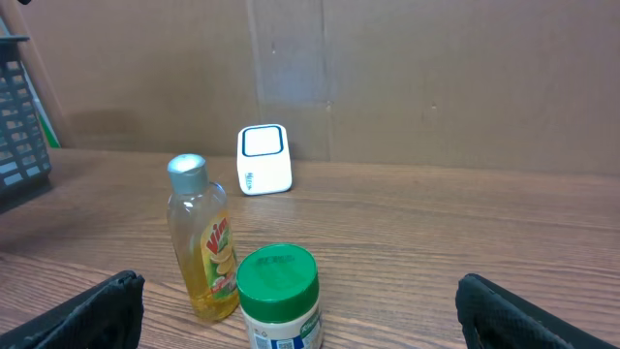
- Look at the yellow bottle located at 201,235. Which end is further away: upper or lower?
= The lower end
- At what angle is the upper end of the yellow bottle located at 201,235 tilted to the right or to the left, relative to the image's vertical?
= To the left by 10 degrees
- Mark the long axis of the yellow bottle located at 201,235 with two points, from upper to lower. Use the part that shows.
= 186,154 and 217,320
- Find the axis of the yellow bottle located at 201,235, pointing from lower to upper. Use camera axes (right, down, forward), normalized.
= x=-0.07, y=-0.96, z=-0.28
